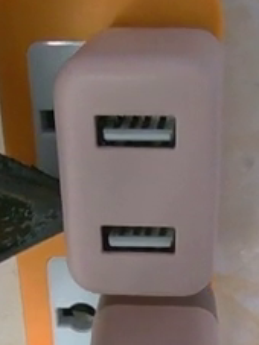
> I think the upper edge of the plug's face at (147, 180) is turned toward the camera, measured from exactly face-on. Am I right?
Yes.
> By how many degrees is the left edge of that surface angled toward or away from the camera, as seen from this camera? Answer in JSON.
{"direction": "away", "degrees": 6}
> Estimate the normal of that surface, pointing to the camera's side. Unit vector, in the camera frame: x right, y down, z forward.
x=-0.12, y=0.28, z=-0.95
